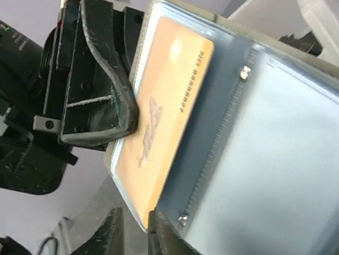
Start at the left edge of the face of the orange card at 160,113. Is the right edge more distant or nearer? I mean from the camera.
nearer
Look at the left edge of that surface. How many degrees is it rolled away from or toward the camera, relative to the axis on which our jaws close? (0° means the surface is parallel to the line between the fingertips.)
65 deg away from the camera
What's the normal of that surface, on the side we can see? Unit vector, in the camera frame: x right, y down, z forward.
(-0.88, -0.14, -0.46)
